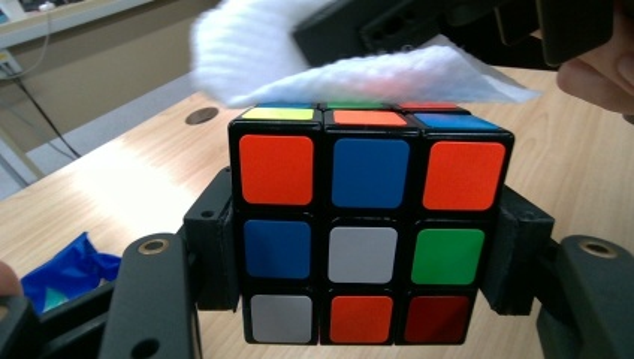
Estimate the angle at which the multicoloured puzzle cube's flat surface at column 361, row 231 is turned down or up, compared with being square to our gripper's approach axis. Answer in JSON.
{"direction": "none", "degrees": 0}
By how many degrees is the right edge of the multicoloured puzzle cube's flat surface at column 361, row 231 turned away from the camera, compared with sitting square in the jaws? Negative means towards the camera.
-2
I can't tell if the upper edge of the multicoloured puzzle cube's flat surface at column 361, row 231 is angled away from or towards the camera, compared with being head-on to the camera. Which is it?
Towards
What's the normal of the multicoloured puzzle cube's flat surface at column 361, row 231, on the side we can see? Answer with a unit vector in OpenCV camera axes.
x=-0.03, y=0.30, z=-0.95
